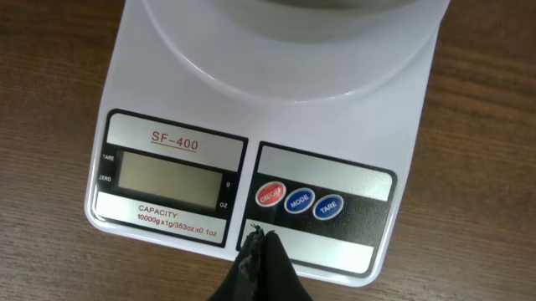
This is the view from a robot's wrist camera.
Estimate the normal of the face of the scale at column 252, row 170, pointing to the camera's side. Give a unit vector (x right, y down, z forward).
(-0.01, 0.07, -1.00)
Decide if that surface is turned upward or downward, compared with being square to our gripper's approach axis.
Up
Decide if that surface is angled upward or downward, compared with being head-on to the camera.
Down
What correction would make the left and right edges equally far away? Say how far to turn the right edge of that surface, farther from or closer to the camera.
Turn it farther from the camera by 4 degrees
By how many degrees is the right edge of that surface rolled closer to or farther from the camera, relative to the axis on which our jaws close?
Closer by 1 degree
